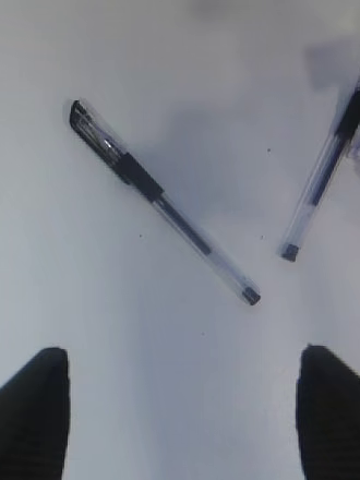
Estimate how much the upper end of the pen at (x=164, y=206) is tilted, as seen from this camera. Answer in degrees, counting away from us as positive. -6
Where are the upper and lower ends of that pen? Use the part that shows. (x=69, y=107) and (x=256, y=303)
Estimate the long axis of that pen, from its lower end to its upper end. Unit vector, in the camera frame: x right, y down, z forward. (-0.68, -0.71, -0.16)
